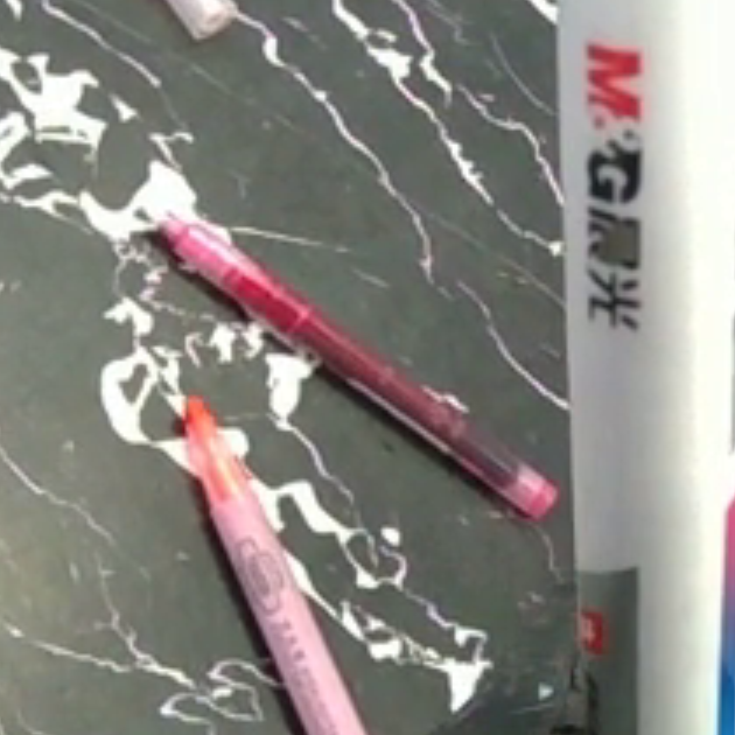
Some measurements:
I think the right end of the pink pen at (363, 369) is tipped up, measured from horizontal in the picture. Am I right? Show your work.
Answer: Ends: right (553, 507); left (164, 223)
Result: No
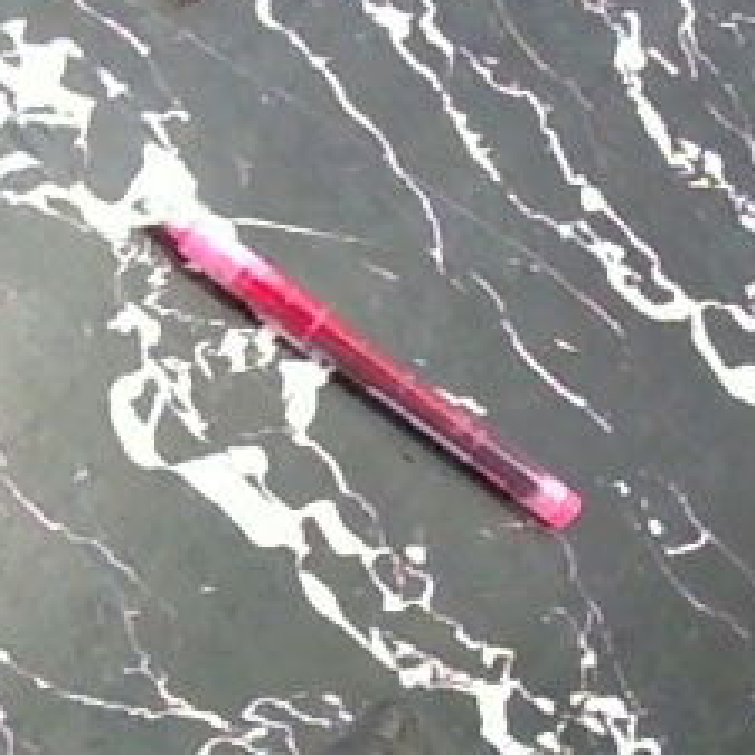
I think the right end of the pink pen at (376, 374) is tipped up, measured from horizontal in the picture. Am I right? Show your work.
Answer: Ends: right (573, 518); left (164, 219)
Result: No
